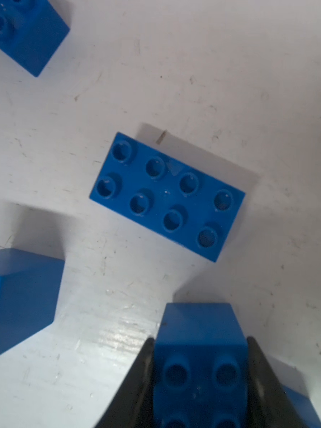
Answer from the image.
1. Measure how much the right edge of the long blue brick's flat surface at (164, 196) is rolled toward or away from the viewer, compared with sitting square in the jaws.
4 deg toward the viewer
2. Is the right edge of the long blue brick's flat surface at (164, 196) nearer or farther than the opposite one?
nearer
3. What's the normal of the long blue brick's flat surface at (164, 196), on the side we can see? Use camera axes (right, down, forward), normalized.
x=-0.23, y=-0.04, z=-0.97
